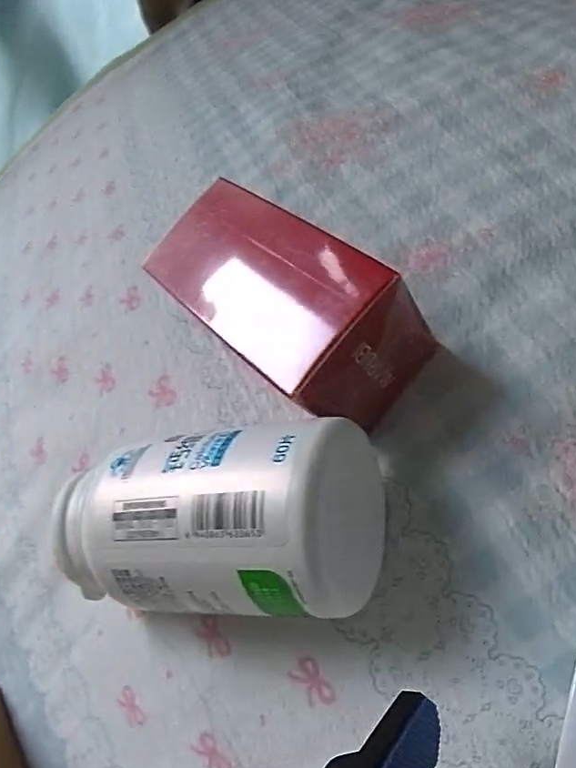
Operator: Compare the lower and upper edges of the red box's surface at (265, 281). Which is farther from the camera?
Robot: upper
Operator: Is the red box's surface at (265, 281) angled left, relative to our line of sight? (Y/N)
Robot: Y
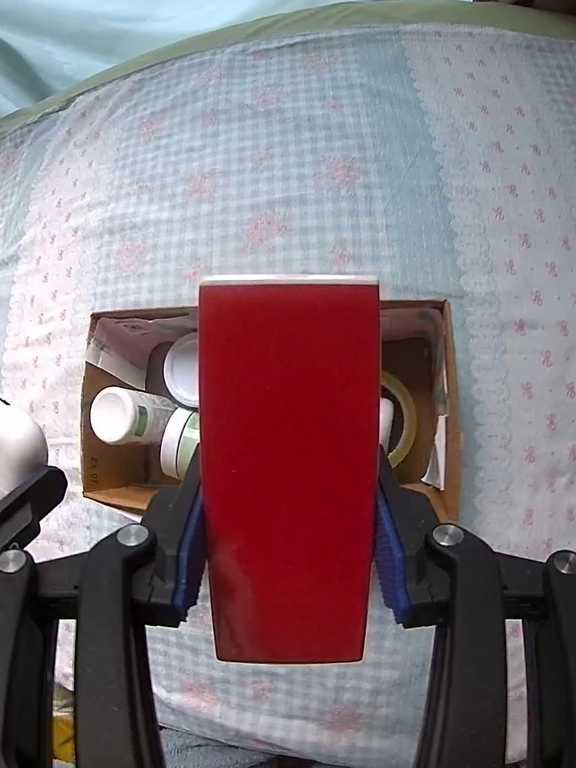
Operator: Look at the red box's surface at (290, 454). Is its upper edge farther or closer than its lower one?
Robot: closer
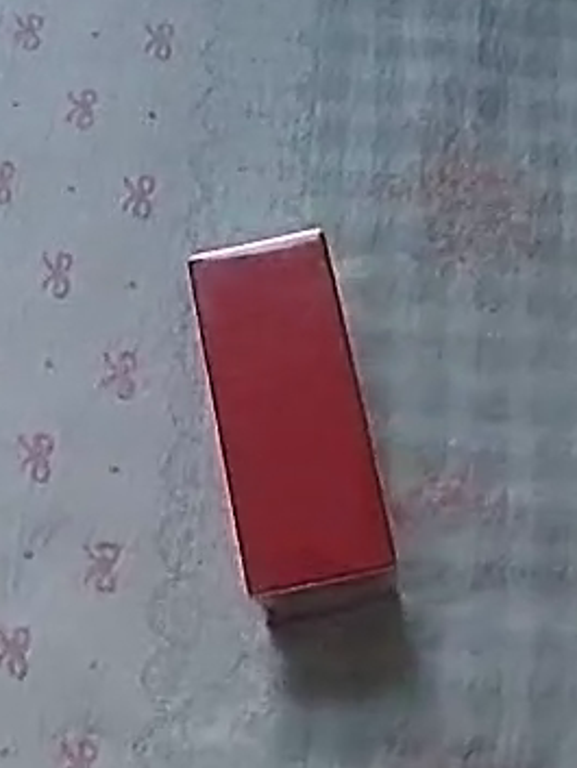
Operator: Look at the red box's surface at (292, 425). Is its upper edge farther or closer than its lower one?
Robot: farther
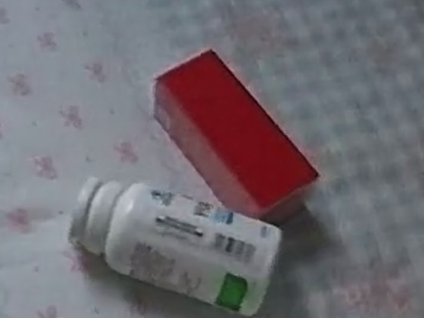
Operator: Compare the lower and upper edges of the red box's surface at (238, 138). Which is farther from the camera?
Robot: upper
